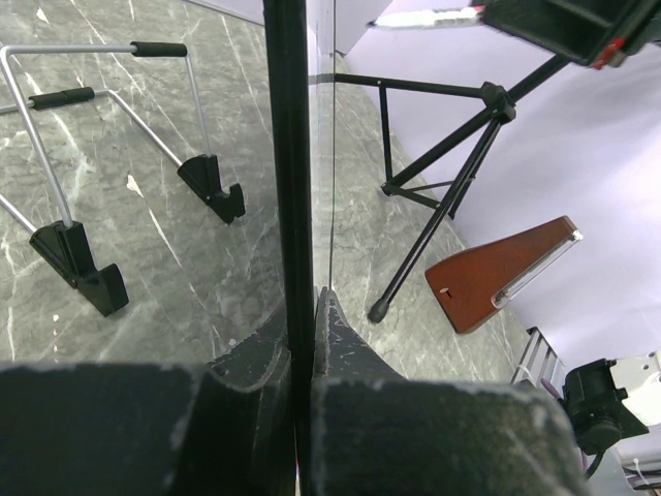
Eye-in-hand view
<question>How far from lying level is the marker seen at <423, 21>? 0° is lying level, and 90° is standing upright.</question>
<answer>37°</answer>
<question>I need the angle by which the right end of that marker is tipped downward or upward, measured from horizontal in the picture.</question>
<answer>Upward by 3°</answer>
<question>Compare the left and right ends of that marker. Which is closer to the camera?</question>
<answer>The left end</answer>
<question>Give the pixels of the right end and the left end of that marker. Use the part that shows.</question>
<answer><482, 18> and <367, 23></answer>
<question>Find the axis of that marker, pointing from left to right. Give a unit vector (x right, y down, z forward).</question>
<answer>x=0.98, y=-0.14, z=0.16</answer>
